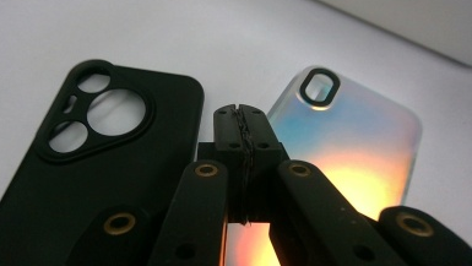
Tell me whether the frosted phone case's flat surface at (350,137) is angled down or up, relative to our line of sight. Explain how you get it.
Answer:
Normal (right, down, forward): [0.16, -0.48, -0.86]
Result: up
